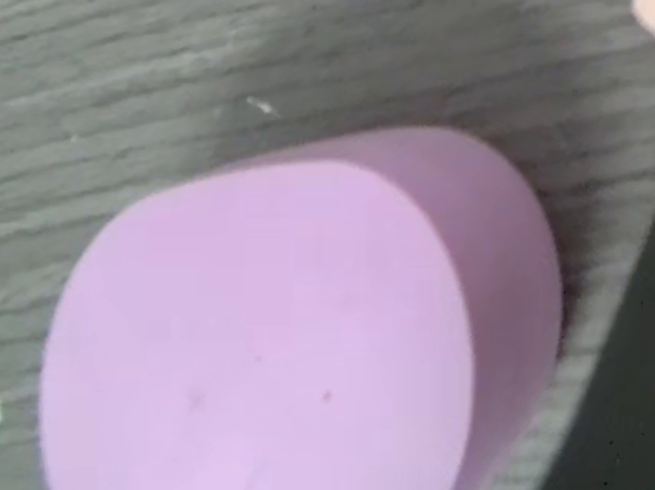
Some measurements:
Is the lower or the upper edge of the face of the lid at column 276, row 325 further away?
The lower edge.
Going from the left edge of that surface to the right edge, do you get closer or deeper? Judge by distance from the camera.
Closer.
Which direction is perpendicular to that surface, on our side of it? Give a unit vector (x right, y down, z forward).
[-0.62, 0.20, -0.76]
